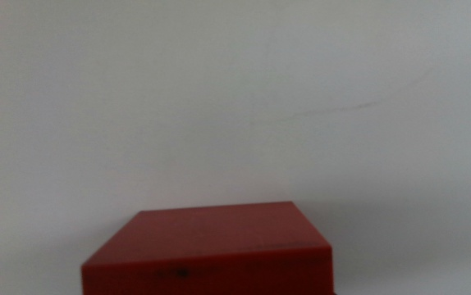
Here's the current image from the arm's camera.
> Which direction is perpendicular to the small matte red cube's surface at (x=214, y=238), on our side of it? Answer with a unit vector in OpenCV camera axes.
x=-0.06, y=-1.00, z=-0.07
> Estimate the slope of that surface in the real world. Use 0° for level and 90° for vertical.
86 deg.
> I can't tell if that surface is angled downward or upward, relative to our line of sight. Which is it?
Upward.
